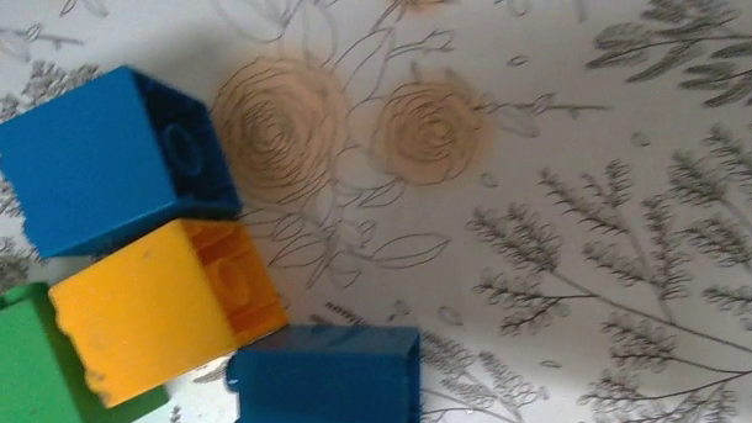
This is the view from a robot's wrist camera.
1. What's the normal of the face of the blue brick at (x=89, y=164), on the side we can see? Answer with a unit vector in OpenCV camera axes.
x=-0.19, y=-0.04, z=-0.98
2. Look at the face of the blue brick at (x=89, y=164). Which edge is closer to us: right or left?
right
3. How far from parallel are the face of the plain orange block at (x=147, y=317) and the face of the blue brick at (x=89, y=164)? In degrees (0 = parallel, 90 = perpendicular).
0 degrees
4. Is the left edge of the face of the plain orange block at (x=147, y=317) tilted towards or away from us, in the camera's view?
away
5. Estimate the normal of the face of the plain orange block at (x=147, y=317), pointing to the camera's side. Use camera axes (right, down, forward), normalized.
x=-0.19, y=-0.04, z=-0.98
